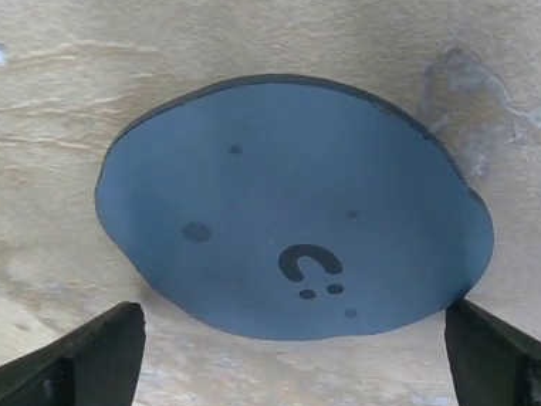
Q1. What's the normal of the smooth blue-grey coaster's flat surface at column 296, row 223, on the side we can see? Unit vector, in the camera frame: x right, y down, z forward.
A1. (-0.08, 0.68, -0.73)

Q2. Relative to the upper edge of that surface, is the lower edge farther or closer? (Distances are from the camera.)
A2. farther

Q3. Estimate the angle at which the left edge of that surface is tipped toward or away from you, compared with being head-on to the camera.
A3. 4° away

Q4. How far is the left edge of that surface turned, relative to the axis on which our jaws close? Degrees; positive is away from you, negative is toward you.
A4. 3

